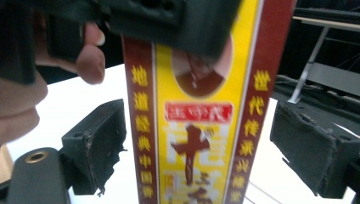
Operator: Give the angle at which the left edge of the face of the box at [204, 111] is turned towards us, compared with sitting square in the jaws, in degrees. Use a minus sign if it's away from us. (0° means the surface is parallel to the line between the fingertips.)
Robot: 0
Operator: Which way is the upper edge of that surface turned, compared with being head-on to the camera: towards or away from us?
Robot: Towards
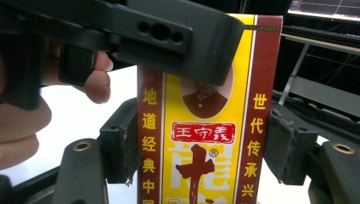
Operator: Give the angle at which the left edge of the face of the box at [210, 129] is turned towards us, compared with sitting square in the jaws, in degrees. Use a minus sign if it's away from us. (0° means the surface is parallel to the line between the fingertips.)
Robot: 1
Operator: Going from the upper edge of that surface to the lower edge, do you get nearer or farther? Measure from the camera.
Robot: Farther
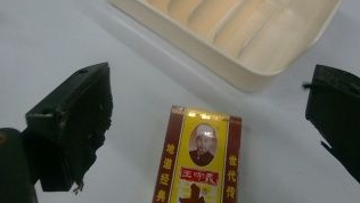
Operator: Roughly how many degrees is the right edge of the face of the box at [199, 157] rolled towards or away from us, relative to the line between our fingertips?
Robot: 2 degrees away
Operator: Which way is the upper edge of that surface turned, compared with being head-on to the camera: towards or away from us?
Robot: Away
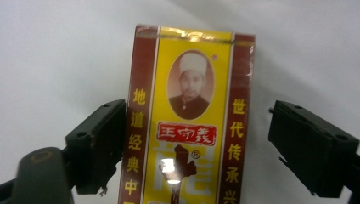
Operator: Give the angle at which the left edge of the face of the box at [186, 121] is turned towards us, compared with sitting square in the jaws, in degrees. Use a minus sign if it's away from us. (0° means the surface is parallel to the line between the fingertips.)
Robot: -2
